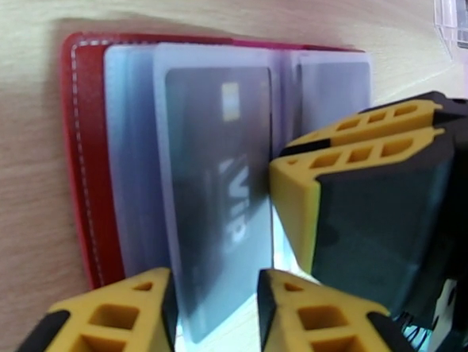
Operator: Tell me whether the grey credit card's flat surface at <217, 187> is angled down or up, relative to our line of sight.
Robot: Down
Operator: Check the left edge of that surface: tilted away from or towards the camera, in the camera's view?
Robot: Towards the camera
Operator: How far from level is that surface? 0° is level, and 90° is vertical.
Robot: 6°
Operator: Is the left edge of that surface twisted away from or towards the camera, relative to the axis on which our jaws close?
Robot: Towards the camera
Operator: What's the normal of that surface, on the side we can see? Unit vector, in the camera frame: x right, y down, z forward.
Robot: x=0.73, y=0.16, z=-0.66
